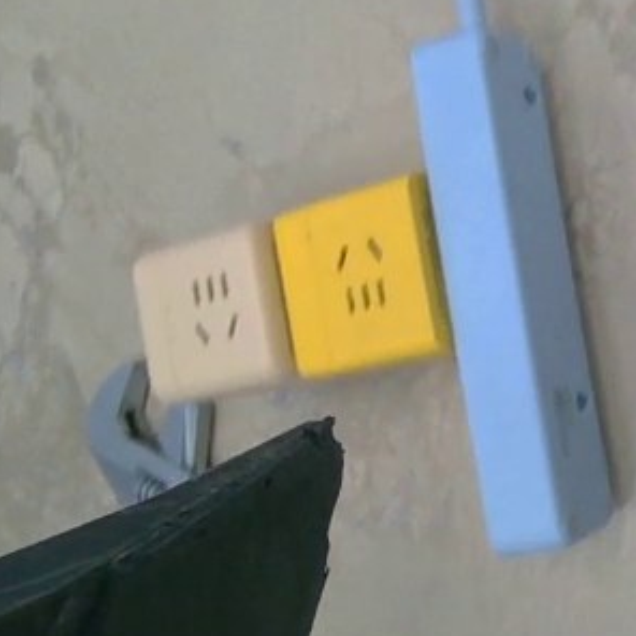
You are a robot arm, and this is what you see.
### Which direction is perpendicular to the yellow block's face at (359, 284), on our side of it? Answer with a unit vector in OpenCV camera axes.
[-0.66, 0.06, -0.75]

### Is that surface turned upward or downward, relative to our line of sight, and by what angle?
downward by 2°

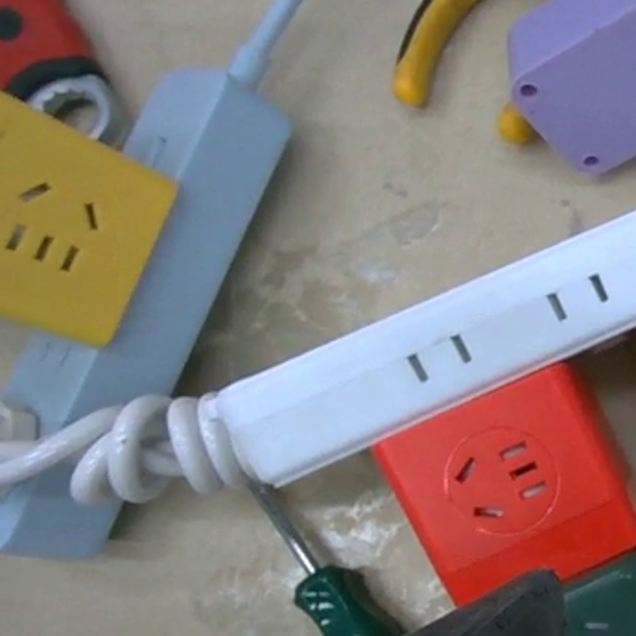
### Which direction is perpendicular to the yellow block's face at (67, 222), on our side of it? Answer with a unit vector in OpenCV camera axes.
[0.55, 0.10, -0.83]

